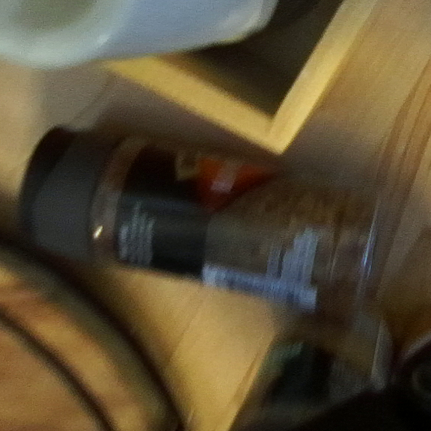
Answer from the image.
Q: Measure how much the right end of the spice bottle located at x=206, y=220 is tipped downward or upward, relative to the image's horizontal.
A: down by 14 degrees
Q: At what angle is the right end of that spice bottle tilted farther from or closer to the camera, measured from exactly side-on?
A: closer by 14 degrees
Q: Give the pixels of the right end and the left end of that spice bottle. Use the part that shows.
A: x=377, y=263 and x=25, y=174
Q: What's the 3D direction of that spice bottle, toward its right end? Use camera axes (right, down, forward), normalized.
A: x=0.94, y=0.25, z=-0.22
